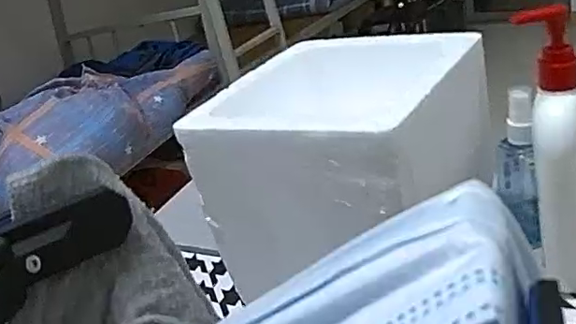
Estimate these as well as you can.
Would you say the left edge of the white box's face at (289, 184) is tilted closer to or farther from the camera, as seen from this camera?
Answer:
farther
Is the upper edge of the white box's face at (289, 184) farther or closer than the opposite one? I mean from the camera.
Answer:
closer
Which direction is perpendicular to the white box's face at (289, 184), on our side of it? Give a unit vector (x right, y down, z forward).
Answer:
[-0.53, 0.47, -0.70]
